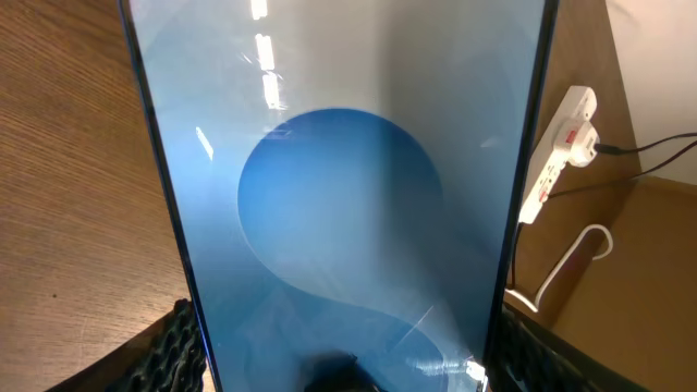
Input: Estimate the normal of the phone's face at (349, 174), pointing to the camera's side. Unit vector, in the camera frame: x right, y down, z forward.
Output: [-0.03, 0.29, -0.96]
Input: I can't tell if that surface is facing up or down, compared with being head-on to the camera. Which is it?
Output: down
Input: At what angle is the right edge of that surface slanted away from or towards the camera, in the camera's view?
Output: towards by 2°
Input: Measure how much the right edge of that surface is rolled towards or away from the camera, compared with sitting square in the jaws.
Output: towards by 1°
